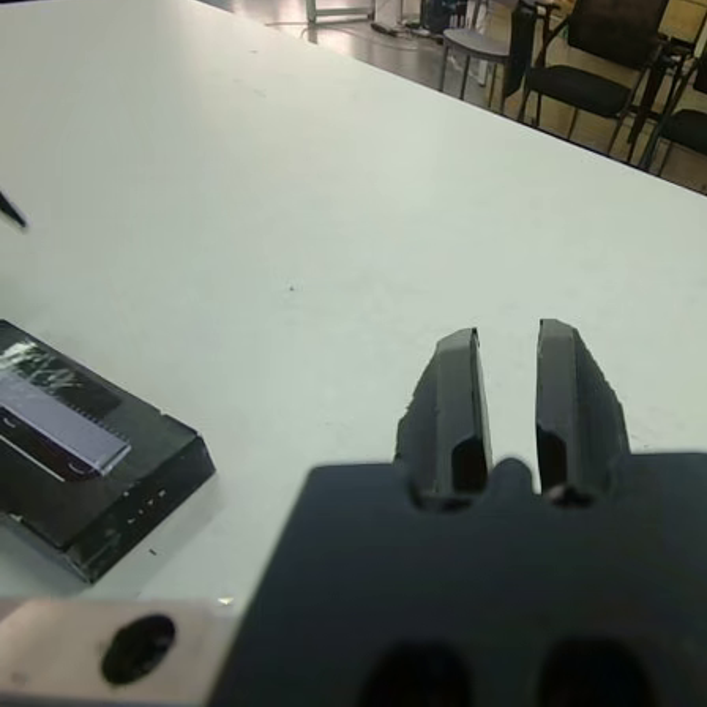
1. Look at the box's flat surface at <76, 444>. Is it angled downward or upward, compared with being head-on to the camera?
Upward.
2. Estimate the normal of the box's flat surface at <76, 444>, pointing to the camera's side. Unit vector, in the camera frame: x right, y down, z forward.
[0.01, -0.71, -0.70]
